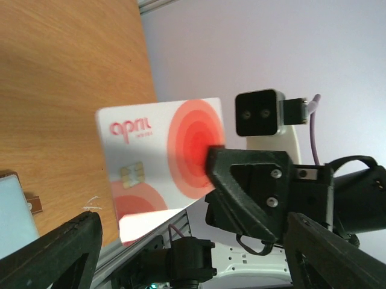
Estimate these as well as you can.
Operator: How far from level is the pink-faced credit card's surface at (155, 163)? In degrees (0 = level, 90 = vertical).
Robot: 24°
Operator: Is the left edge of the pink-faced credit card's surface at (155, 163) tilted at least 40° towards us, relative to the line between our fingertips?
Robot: Yes
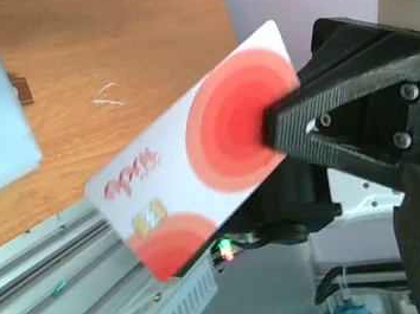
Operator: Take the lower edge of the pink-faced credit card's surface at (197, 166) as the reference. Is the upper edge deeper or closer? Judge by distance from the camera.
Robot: Closer
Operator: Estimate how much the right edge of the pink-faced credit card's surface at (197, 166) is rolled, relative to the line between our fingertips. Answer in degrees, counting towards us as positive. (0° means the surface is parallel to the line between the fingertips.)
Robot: -33
